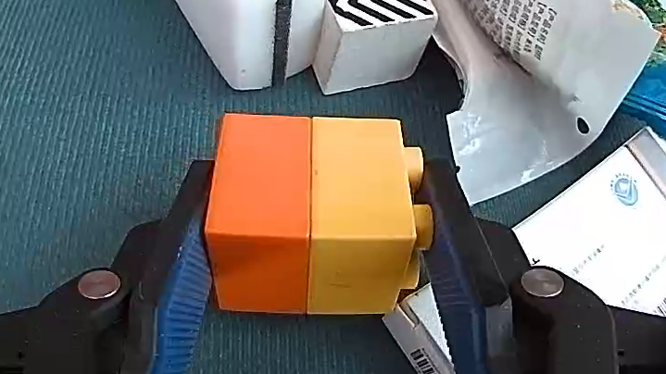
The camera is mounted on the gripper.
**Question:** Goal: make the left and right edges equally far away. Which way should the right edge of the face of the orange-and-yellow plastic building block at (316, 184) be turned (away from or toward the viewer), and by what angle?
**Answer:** Turn it 2 degrees toward the viewer

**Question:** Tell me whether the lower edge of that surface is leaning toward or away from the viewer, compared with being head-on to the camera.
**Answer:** Toward

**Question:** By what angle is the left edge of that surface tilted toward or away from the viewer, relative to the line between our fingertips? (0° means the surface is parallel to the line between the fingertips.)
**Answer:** 2 degrees toward

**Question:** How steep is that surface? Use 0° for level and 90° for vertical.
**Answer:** 10 degrees

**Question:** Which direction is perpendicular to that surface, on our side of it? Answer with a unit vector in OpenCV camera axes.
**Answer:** x=0.06, y=-0.54, z=-0.84

